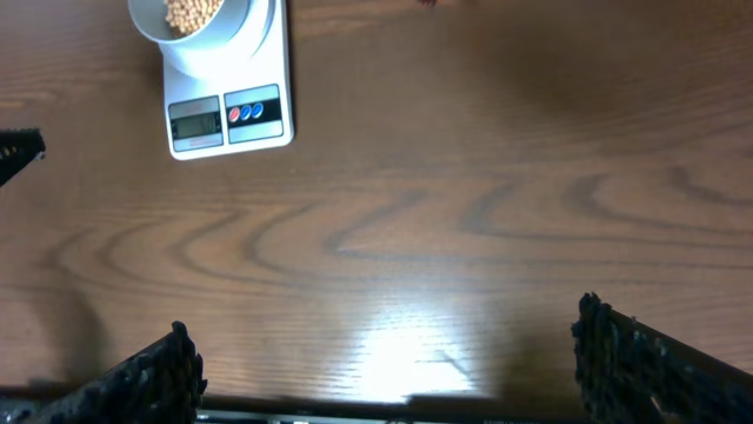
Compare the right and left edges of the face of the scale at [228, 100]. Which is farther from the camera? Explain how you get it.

Normal (right, down, forward): x=-0.24, y=0.07, z=-0.97
Result: Left

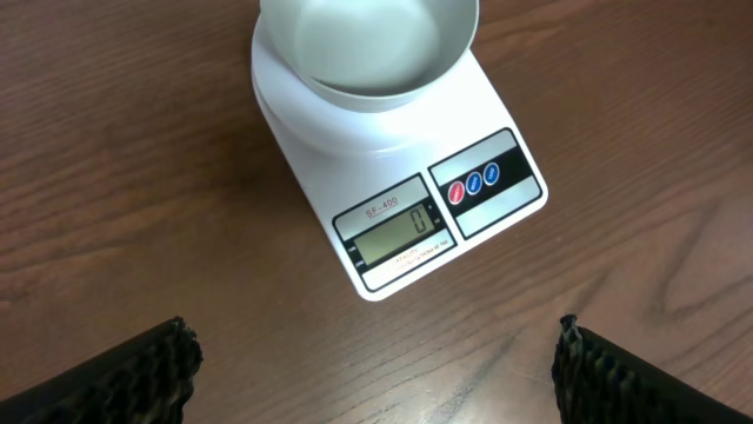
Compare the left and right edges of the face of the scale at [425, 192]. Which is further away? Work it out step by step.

Normal (right, down, forward): x=0.13, y=-0.08, z=-0.99
Result: Right

